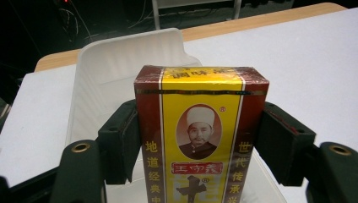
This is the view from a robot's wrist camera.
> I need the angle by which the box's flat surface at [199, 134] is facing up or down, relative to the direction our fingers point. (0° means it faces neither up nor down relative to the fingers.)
5 deg down
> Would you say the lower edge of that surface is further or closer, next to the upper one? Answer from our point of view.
further
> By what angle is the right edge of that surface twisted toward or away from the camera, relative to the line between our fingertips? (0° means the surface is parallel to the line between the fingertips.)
0 deg
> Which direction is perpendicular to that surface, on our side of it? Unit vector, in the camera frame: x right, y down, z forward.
[0.00, 0.38, -0.92]
